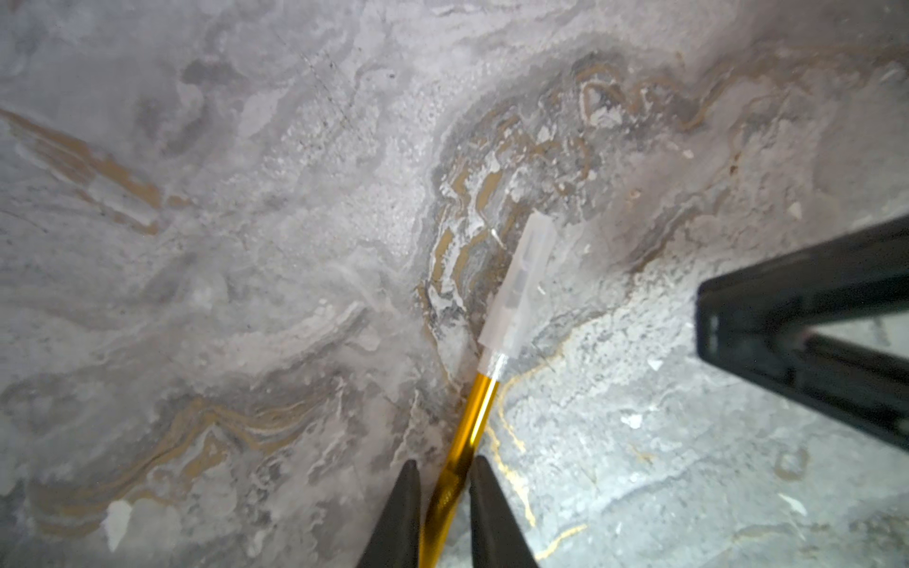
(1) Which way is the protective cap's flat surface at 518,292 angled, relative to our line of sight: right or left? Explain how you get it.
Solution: Normal (right, down, forward): x=0.13, y=-0.05, z=-0.99
Result: right
